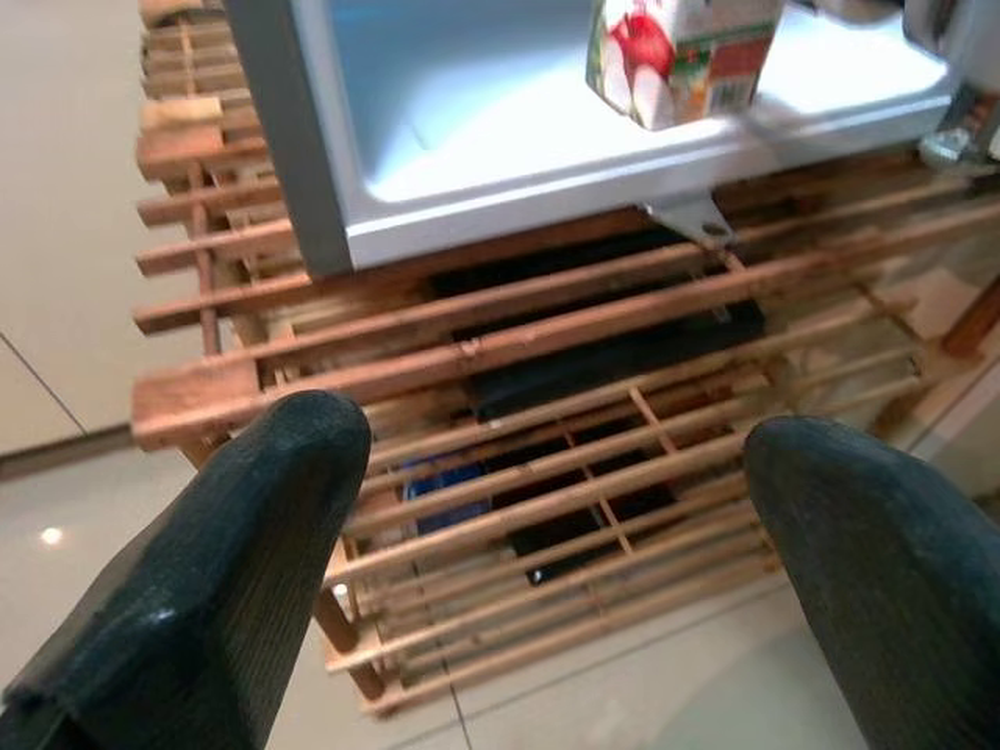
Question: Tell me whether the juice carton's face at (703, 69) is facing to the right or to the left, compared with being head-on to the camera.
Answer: To the right.

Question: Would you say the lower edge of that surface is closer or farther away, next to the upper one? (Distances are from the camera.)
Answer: Farther away.

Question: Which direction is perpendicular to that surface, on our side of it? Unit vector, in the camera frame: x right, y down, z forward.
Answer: [0.37, 0.60, -0.71]

